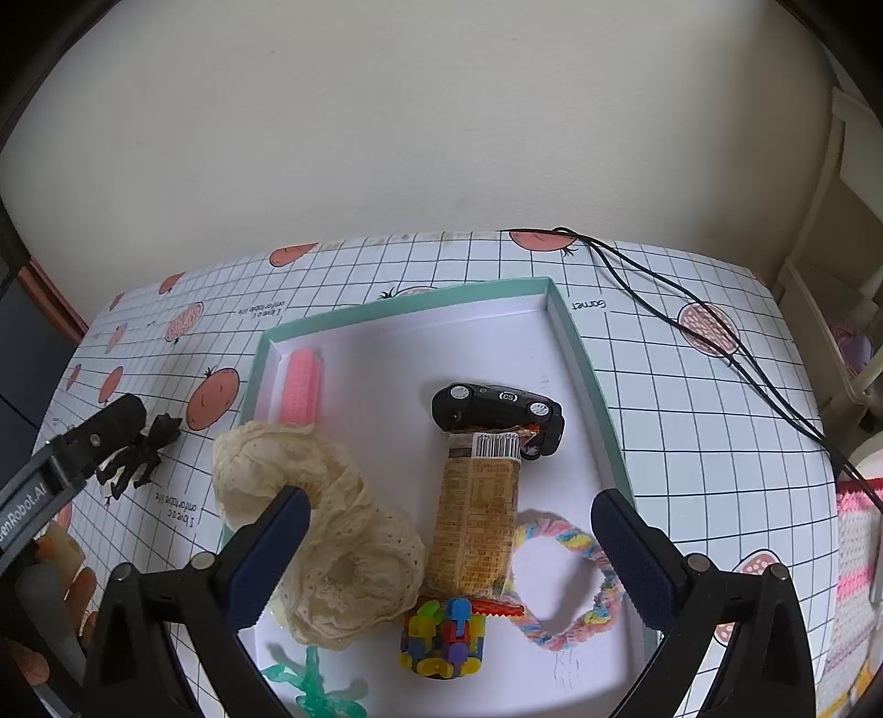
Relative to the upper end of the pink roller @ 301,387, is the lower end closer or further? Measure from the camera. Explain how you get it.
Ends: lower 297,425; upper 307,348
Axis, upper to lower (right, down, forward): (0.13, 0.77, -0.63)
Result: closer
